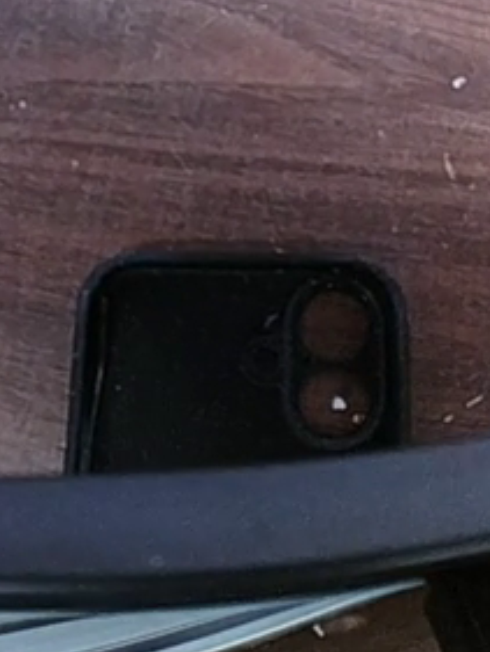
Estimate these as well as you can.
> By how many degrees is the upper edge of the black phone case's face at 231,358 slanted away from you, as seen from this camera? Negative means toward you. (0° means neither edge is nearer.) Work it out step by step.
Normal (right, down, forward): x=0.03, y=-0.14, z=-0.99
Result: 6
